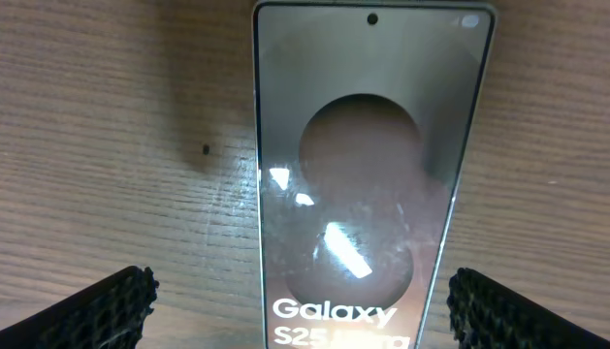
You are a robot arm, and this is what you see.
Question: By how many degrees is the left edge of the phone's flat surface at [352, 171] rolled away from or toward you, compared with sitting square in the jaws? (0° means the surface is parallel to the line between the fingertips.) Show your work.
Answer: Normal (right, down, forward): x=-0.03, y=0.39, z=-0.92
Line between the fingertips: x=1.00, y=0.01, z=0.01
Result: 2° away

